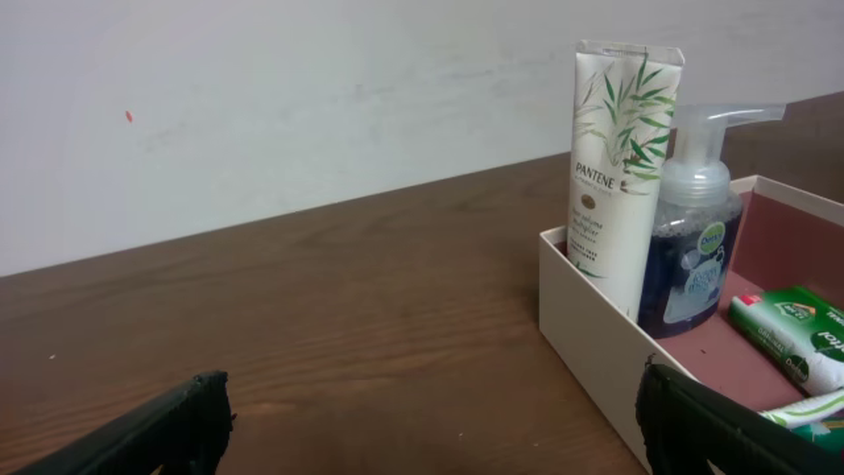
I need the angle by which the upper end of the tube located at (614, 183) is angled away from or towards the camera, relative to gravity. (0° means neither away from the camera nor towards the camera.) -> 7 deg away from the camera.
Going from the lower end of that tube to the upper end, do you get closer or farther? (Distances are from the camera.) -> Closer.
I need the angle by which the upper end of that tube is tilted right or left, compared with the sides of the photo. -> 5 deg right.
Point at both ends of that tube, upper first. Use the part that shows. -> (626, 37) and (602, 316)
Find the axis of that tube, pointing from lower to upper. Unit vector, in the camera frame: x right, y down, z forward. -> (-0.10, -0.91, -0.40)
